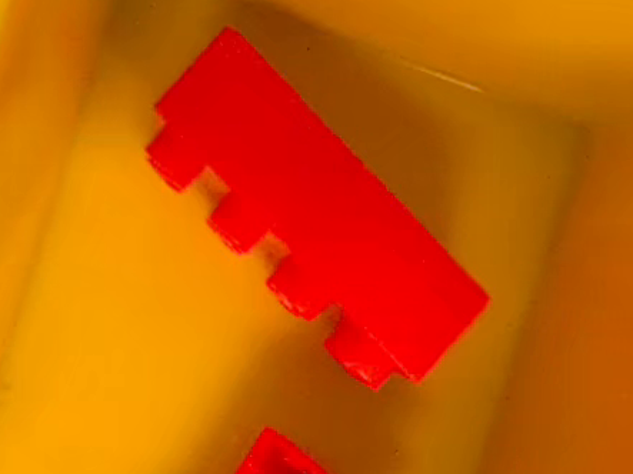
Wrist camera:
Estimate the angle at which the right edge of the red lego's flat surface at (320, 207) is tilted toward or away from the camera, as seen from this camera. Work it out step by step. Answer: Normal (right, down, forward): x=0.07, y=0.05, z=-1.00
Result: 4 deg away from the camera.
